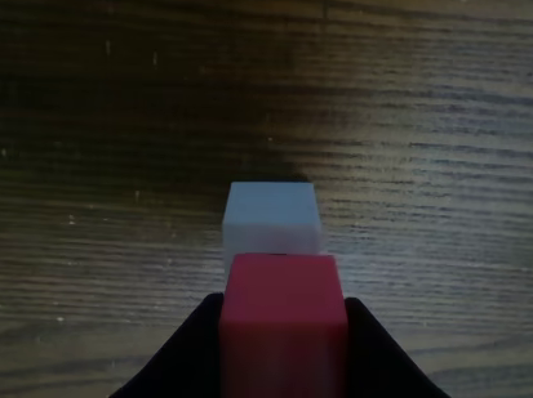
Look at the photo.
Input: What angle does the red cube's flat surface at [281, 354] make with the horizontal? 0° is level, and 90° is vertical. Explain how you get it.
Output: Normal (right, down, forward): (0.00, 0.13, -0.99)
Up: (-0.01, 0.43, -0.91)
Result: 18 degrees
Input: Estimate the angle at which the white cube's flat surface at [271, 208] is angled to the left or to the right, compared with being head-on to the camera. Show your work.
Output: Normal (right, down, forward): (0.03, -0.84, -0.54)
Result: 4 degrees right
